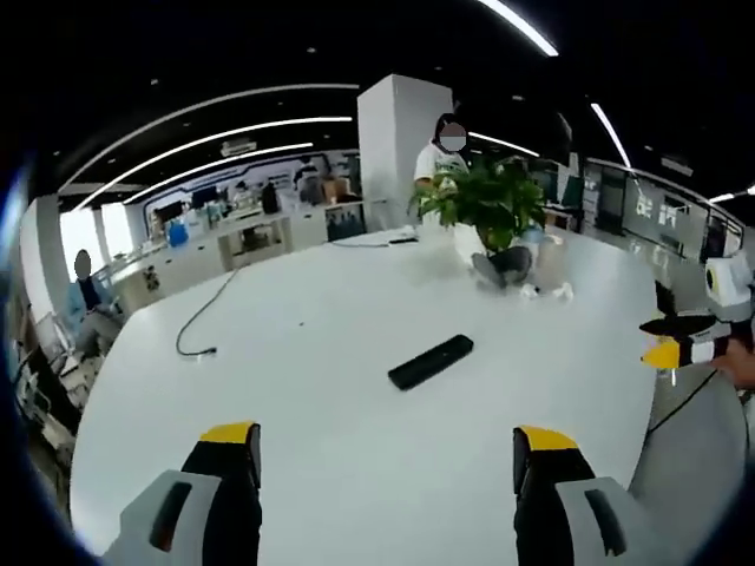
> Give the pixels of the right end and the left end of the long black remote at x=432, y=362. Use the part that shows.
x=470, y=339 and x=392, y=383
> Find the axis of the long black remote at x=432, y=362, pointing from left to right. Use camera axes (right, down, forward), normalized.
(0.86, -0.28, 0.42)
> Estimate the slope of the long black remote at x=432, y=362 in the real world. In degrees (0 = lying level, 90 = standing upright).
0 degrees
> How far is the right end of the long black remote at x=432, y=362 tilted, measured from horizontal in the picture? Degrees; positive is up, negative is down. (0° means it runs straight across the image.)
29
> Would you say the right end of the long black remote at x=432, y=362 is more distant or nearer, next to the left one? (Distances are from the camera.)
more distant
